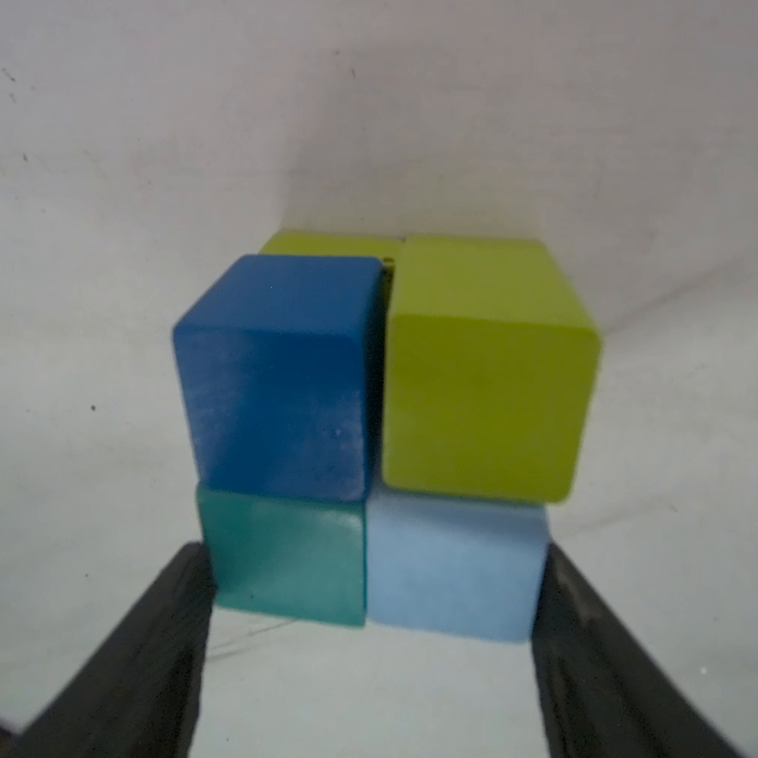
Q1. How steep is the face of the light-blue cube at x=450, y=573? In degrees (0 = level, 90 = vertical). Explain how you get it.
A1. Normal (right, down, forward): x=-0.12, y=0.53, z=-0.84
Up: x=-0.11, y=0.54, z=-0.83
Result: 1 deg

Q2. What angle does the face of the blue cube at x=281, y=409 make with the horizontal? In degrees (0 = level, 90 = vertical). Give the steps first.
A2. Normal (right, down, forward): x=-0.12, y=0.52, z=-0.84
Up: x=-0.11, y=0.54, z=-0.83
Result: 1 deg

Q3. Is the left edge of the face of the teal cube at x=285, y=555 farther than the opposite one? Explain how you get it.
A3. Normal (right, down, forward): x=-0.12, y=0.53, z=-0.84
Result: Yes

